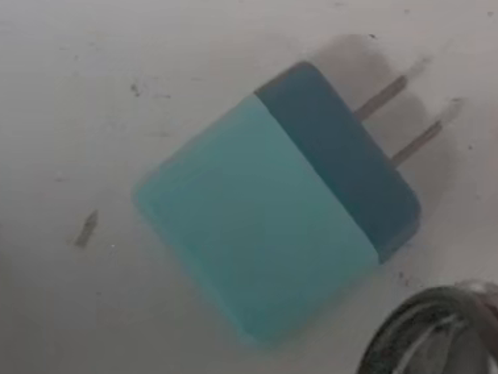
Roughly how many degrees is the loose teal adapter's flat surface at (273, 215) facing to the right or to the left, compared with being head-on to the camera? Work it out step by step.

Normal (right, down, forward): x=-0.16, y=-0.21, z=-0.97
Result: Left by 8°.

